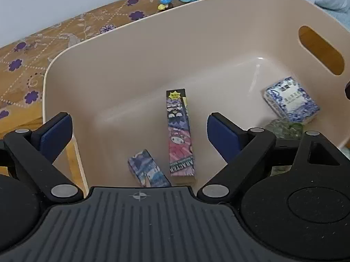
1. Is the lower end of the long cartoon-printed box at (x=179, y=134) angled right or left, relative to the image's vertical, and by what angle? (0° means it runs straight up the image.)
6 deg right
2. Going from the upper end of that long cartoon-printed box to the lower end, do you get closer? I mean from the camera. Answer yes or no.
yes
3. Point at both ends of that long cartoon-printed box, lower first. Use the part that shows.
(x=183, y=179) and (x=174, y=89)
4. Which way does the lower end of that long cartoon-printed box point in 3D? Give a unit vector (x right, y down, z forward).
(0.08, 0.86, -0.51)
